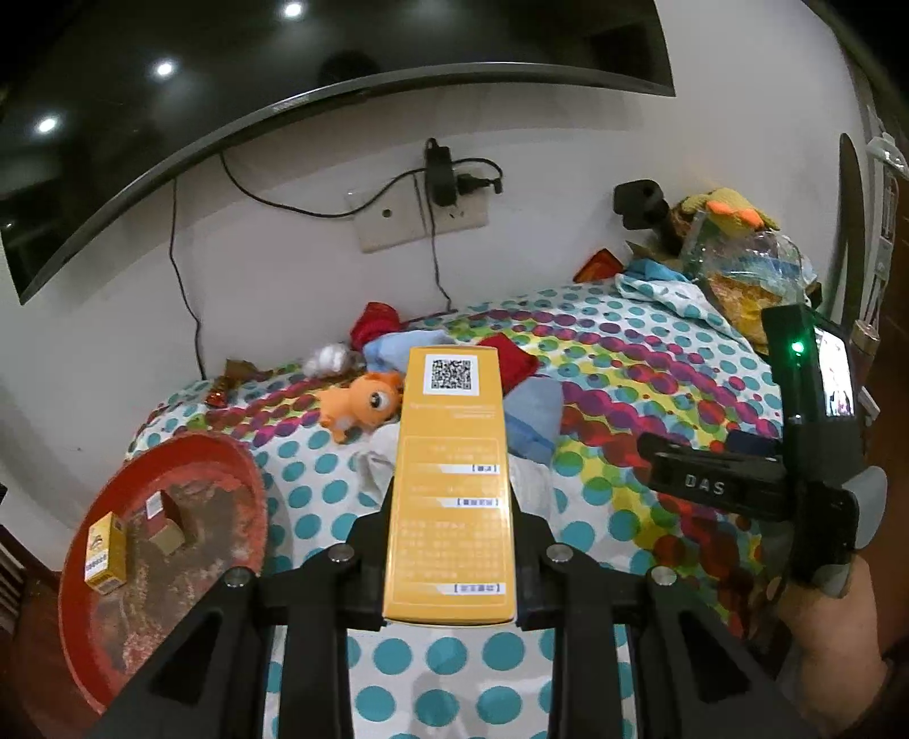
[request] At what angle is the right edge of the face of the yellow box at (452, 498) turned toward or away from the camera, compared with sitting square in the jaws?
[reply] toward the camera by 3°
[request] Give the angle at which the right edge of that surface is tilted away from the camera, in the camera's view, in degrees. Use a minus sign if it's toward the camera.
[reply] -1
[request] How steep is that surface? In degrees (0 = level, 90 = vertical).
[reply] 14°
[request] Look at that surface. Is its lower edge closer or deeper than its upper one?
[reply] closer
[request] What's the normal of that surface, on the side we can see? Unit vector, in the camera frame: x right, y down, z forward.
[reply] x=-0.02, y=-0.68, z=-0.73
